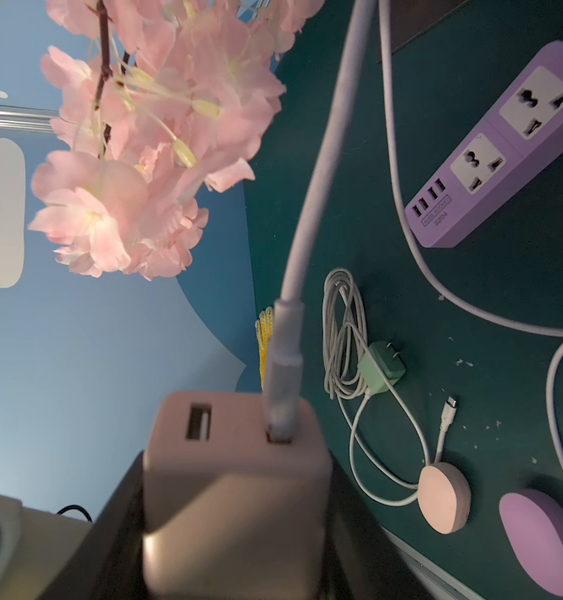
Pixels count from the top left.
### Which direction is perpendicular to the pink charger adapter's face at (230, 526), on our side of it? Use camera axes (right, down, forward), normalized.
[0.18, 0.19, -0.97]

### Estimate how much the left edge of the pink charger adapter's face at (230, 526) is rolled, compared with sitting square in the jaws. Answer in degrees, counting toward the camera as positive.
2

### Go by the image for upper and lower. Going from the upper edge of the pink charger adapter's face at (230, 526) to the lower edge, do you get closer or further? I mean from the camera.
Further

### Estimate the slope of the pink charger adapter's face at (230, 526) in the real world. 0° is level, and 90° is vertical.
72°

